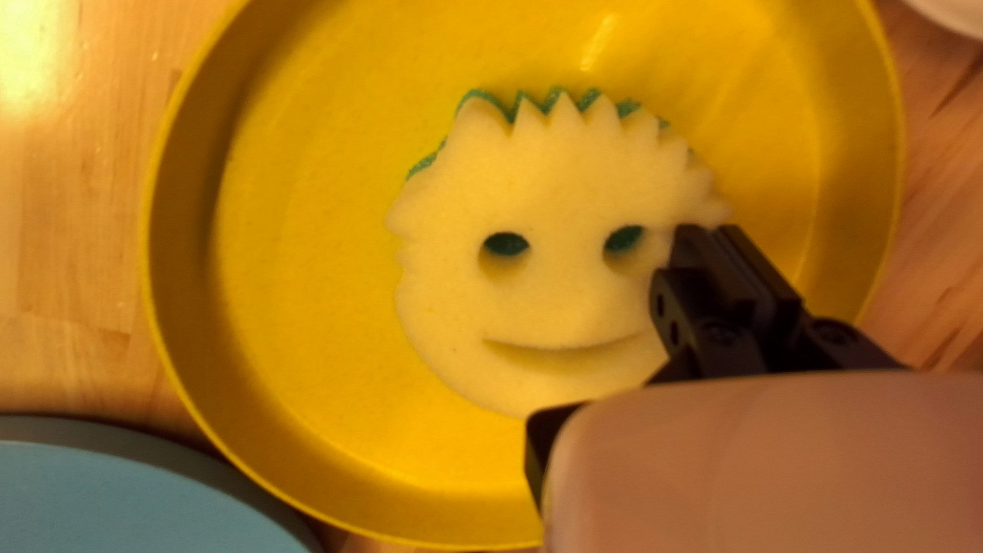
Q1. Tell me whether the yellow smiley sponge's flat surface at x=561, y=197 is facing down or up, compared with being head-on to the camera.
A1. down

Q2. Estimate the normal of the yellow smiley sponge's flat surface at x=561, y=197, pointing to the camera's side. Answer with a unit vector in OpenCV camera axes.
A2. (0.07, 0.42, -0.91)

